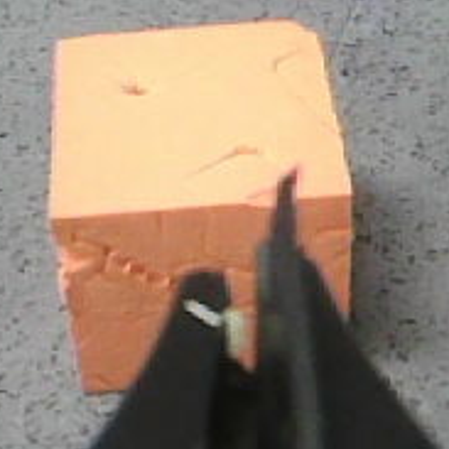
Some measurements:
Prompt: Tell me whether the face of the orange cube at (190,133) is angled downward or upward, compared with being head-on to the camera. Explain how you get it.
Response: Normal (right, down, forward): [-0.02, -0.67, -0.74]
Result: Up.

